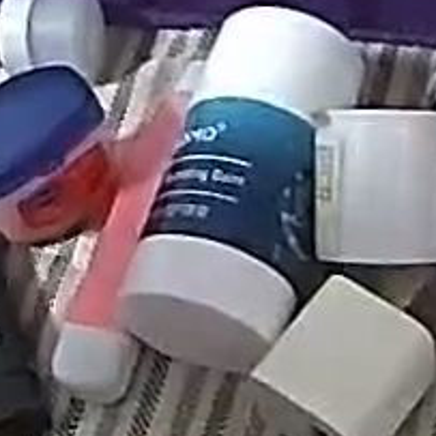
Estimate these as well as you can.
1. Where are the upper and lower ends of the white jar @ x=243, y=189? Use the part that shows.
x=292, y=9 and x=198, y=370
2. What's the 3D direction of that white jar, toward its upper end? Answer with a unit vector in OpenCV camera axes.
x=0.24, y=-0.88, z=0.42
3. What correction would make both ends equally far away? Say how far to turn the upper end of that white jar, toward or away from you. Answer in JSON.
{"turn": "toward", "degrees": 27}
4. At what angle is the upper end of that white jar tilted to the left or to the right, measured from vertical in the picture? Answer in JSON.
{"direction": "right", "degrees": 14}
